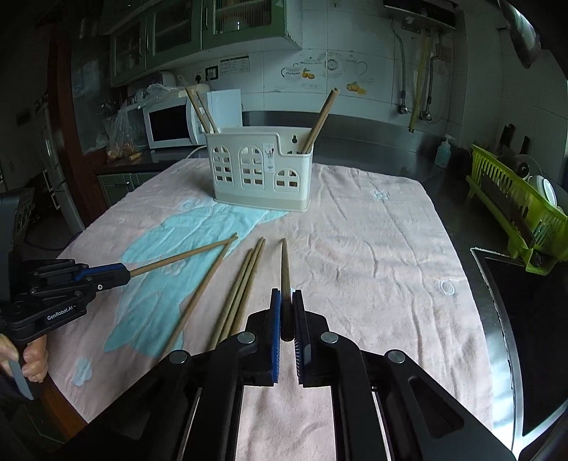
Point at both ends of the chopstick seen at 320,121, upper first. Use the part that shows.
336,88 and 303,154
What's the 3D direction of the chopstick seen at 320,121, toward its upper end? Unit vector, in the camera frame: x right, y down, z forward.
(0.26, -0.43, -0.87)
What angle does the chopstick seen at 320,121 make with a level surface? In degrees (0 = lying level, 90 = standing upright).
59 deg
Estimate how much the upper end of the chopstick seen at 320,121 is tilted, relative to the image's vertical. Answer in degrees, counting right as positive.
27
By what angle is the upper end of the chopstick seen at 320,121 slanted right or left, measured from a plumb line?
21 deg right
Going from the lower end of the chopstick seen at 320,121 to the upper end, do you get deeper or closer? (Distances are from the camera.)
Closer
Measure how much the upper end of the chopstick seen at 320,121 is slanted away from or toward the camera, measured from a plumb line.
24 deg toward
